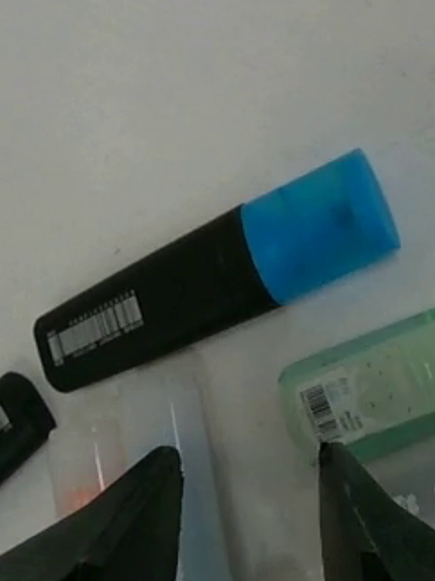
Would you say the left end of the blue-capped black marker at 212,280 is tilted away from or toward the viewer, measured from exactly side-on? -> away from the viewer
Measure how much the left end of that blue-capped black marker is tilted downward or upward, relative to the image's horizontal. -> downward by 26°
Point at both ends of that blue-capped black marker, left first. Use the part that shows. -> 39,364 and 384,198
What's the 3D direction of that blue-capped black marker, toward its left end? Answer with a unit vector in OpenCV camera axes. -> (-0.82, 0.39, 0.43)
